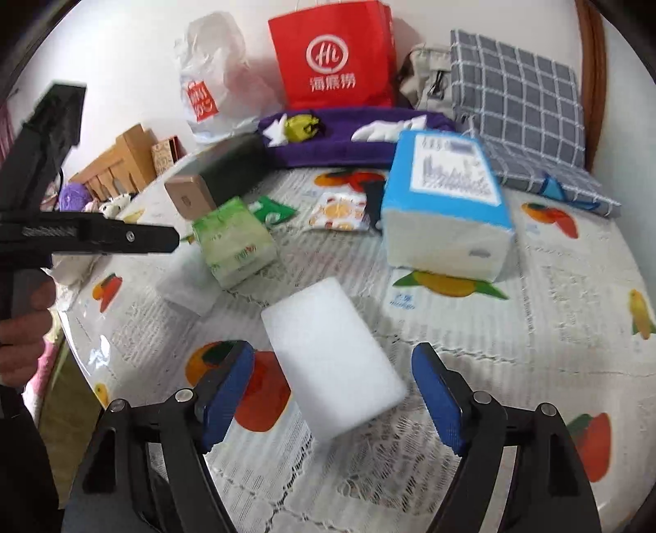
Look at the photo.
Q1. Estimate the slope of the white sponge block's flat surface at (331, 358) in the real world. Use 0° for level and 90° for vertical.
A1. 5°

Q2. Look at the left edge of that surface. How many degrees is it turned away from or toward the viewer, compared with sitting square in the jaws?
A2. away by 10°

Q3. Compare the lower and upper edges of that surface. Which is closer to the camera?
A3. lower

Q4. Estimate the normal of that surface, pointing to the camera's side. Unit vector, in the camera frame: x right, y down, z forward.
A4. (-0.19, -0.60, -0.78)

